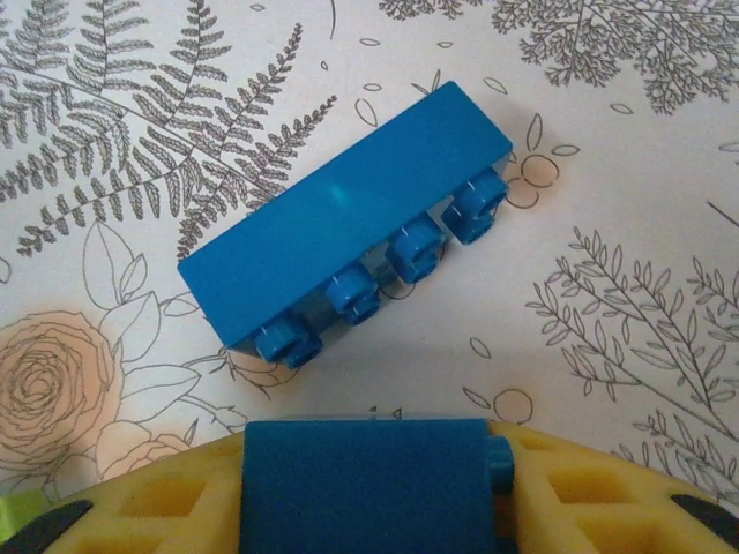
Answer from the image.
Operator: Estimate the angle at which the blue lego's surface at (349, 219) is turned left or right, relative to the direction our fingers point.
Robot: 6 degrees left
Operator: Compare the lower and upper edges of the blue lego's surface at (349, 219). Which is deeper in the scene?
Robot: upper
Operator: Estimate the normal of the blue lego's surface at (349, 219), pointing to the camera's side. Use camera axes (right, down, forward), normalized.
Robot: [-0.09, -0.26, -0.96]
